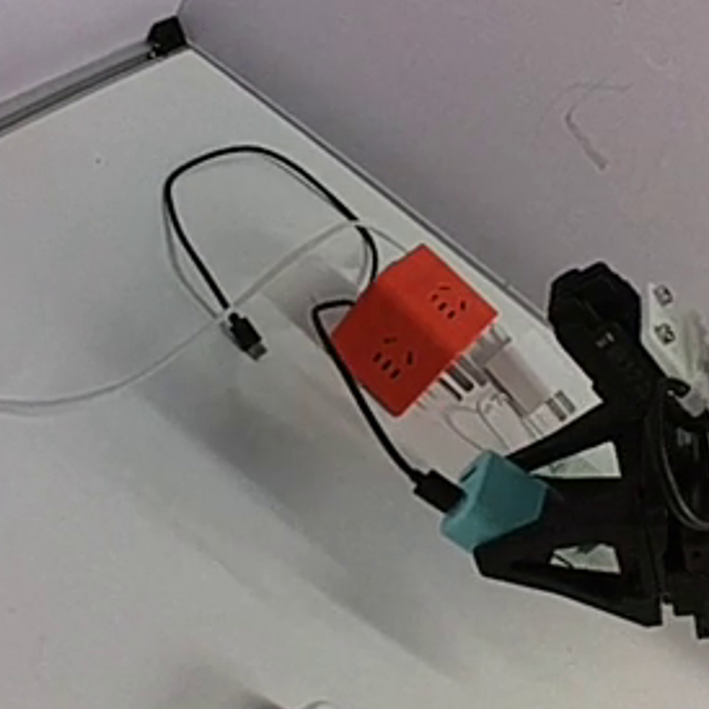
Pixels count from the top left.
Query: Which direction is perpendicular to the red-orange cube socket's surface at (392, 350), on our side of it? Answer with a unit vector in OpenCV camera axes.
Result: x=-0.48, y=0.41, z=-0.77
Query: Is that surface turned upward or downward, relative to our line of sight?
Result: Downward.
